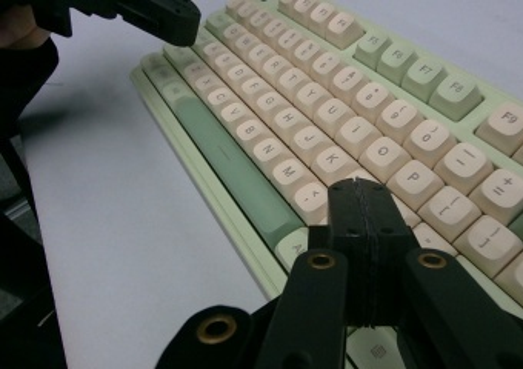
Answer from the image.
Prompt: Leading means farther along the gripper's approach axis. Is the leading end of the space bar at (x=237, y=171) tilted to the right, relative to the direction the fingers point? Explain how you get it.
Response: Ends: upper (x=181, y=99); lower (x=288, y=237)
Axis, lower to upper (right, down, forward): [-0.49, -0.60, 0.63]
Fingers: [0.17, -0.29, 0.94]
Result: no

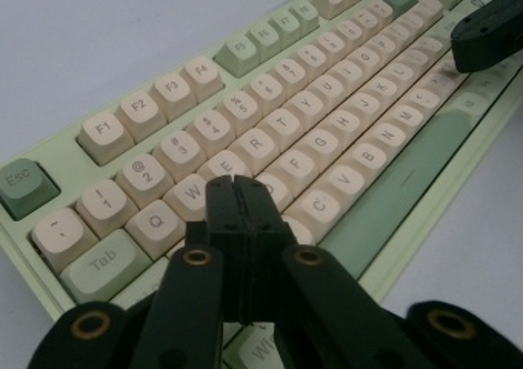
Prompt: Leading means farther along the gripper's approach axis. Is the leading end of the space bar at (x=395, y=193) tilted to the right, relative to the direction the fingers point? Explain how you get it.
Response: Ends: upper (x=462, y=114); lower (x=338, y=262)
Axis, lower to upper (right, down, forward): [0.64, -0.56, 0.53]
Fingers: [-0.18, -0.32, 0.93]
Result: yes

